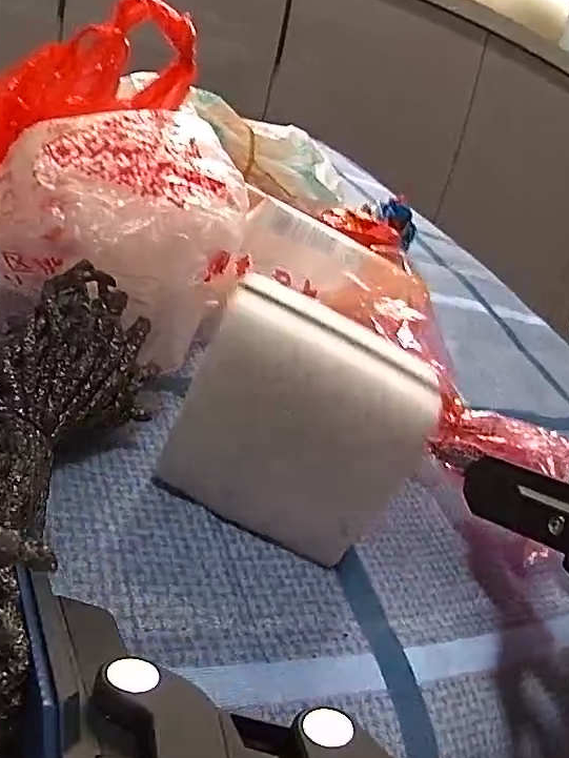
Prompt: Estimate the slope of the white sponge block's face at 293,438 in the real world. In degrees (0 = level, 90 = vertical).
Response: 87°.

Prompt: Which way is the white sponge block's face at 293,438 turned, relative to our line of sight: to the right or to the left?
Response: Left.

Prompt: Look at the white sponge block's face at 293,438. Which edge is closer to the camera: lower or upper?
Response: Upper.

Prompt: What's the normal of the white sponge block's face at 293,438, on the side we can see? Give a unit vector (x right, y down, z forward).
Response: (-0.16, 0.42, -0.90)

